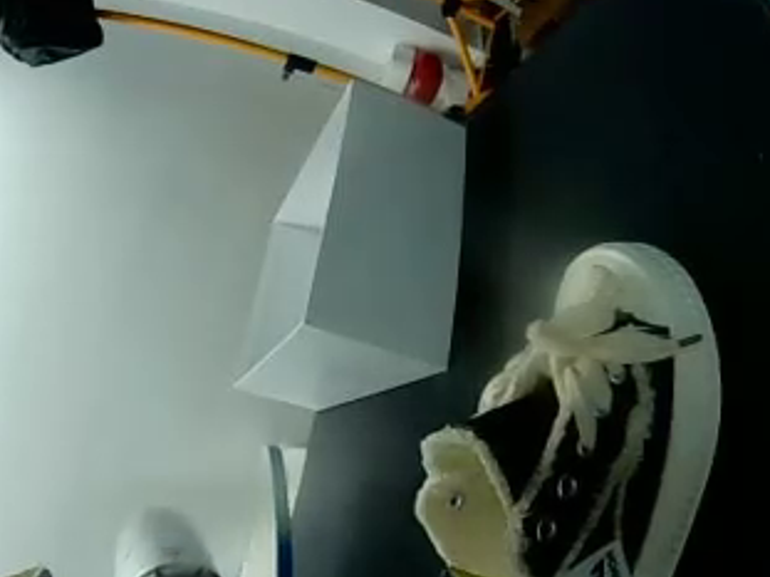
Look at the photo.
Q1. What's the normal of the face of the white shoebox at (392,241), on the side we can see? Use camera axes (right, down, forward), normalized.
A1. (0.45, -0.30, -0.84)

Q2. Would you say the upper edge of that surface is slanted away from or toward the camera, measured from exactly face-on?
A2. Away

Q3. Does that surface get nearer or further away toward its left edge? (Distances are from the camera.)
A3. Nearer

